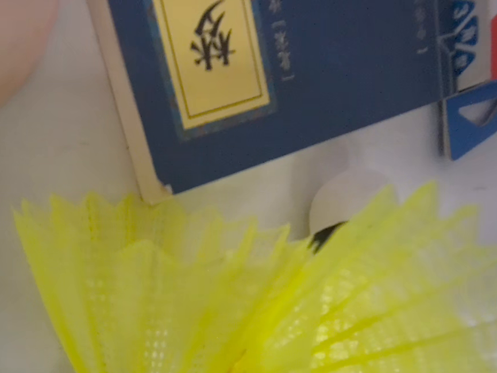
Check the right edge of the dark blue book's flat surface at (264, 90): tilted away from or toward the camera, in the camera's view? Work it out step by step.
Normal (right, down, forward): x=0.62, y=-0.12, z=-0.77
Result: away

